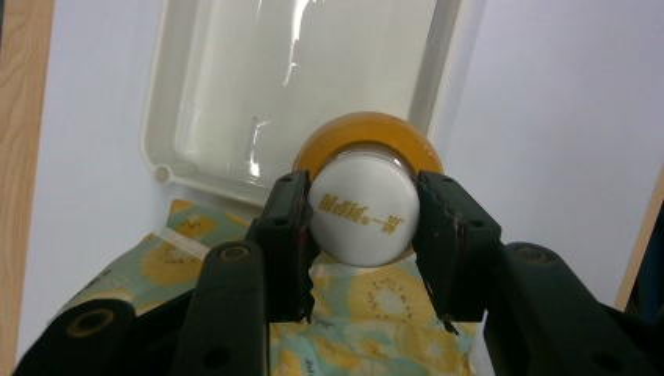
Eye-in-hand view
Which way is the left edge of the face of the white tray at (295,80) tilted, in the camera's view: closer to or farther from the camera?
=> Farther
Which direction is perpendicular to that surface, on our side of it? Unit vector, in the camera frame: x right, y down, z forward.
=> x=-0.14, y=0.11, z=-0.98
